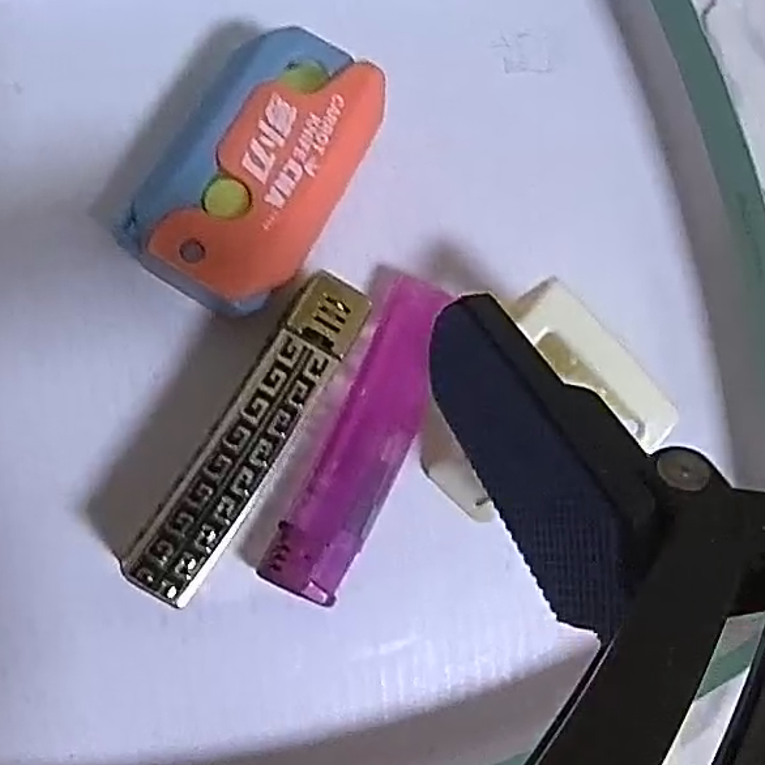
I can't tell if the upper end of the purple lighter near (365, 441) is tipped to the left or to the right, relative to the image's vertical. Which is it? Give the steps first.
Ends: upper (425, 280); lower (294, 596)
Result: Right
